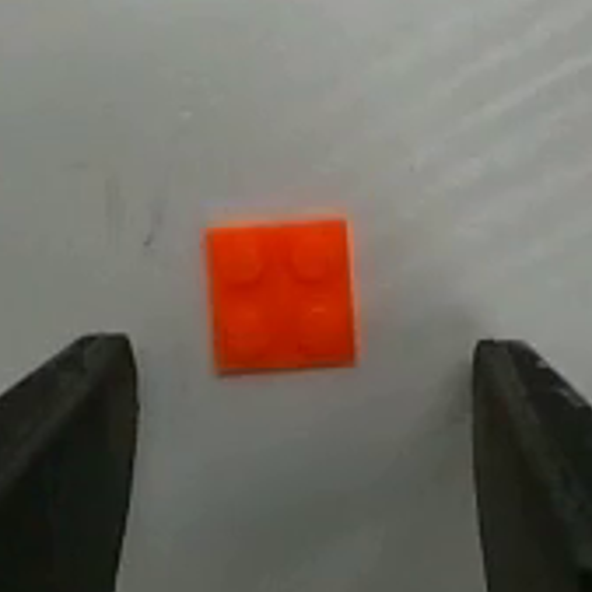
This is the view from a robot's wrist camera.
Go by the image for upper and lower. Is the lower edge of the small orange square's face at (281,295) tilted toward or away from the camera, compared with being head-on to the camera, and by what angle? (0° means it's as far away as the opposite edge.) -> 5 degrees away
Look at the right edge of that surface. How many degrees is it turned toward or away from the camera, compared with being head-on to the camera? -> 3 degrees toward
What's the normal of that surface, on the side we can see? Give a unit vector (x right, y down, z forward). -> [-0.04, 0.09, -1.00]
